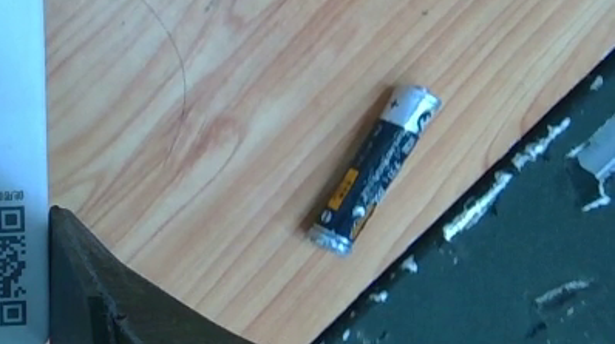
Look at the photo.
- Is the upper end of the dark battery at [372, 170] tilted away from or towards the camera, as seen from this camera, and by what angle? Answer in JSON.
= {"direction": "away", "degrees": 5}
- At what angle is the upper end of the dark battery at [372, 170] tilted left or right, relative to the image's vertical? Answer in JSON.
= {"direction": "right", "degrees": 31}
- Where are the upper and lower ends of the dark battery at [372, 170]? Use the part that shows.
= [422, 87] and [324, 248]
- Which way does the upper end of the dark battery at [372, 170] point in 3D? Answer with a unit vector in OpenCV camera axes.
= x=0.47, y=-0.88, z=0.05
